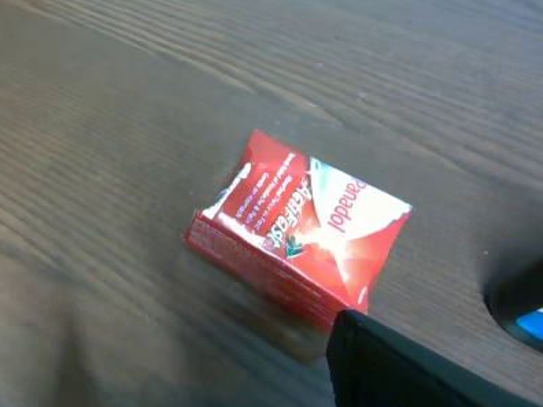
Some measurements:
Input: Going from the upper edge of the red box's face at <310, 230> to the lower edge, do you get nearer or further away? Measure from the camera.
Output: nearer
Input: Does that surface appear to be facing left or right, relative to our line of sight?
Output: right
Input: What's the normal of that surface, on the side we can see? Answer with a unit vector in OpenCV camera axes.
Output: [0.30, -0.45, -0.84]
